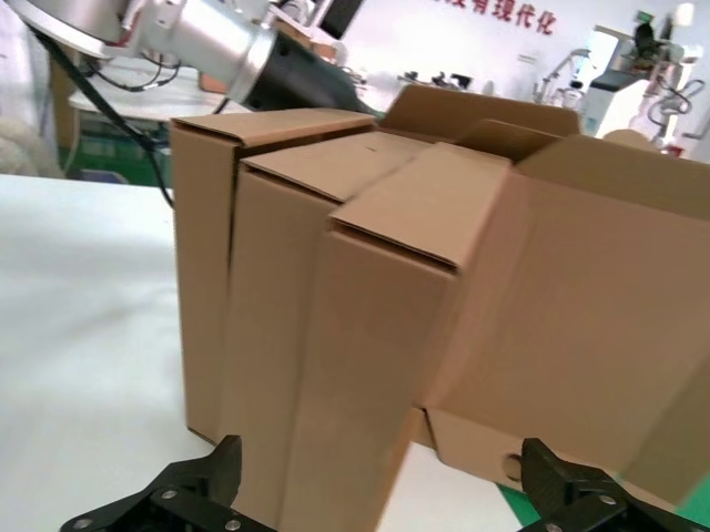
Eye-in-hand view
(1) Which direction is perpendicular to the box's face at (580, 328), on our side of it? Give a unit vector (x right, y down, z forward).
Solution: [-0.37, 0.30, -0.88]
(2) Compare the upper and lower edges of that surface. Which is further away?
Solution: Lower
